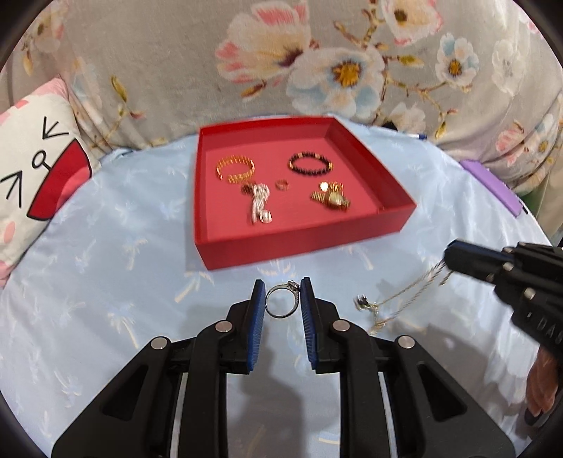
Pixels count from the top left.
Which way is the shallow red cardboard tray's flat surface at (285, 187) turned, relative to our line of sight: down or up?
up
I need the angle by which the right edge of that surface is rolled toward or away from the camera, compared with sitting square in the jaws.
2 degrees away
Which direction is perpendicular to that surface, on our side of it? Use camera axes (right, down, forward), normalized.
[0.05, -0.61, -0.79]
